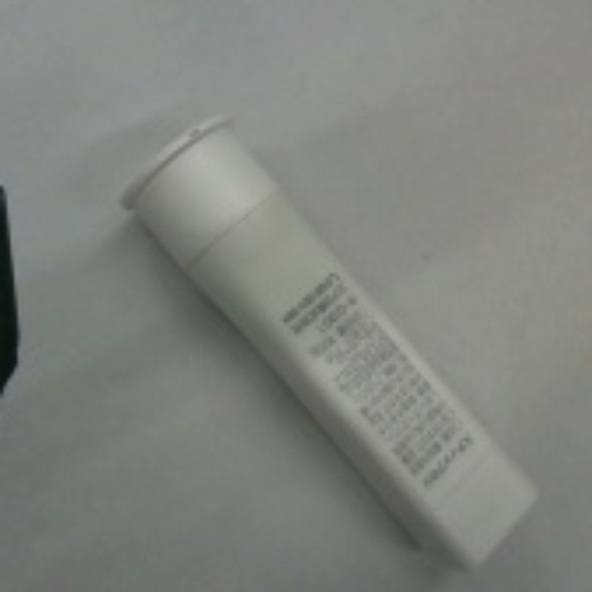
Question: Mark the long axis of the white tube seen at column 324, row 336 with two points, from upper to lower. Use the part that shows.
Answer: column 169, row 153 and column 500, row 544

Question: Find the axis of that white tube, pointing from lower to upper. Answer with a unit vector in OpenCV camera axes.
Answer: [-0.65, -0.76, -0.03]

